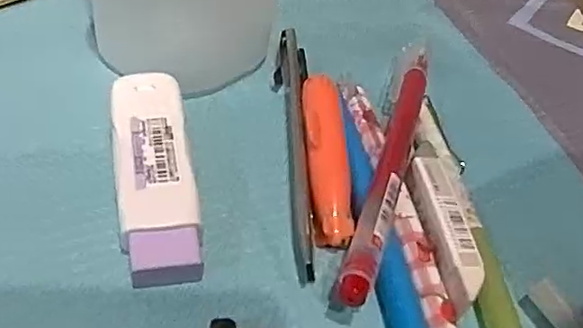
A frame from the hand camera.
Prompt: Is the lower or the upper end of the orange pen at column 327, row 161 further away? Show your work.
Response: Ends: upper column 317, row 75; lower column 335, row 247
Axis, lower to upper (right, down, forward): [-0.05, -0.80, 0.59]
Result: Upper

